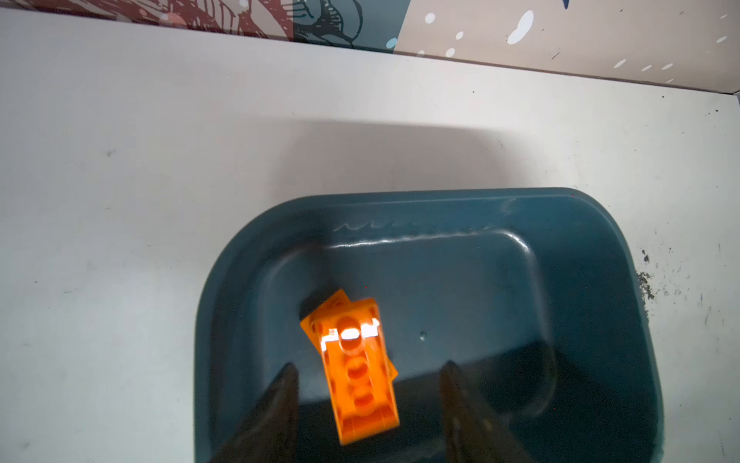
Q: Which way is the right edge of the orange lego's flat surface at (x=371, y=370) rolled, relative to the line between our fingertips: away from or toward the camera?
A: Away
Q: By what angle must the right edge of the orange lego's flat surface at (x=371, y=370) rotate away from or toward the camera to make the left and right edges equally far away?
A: Turn it 13° toward the camera
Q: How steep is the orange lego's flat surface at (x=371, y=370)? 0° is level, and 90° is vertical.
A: 4°
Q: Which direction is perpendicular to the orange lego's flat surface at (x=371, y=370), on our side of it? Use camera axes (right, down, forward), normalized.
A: (0.21, -0.18, -0.96)
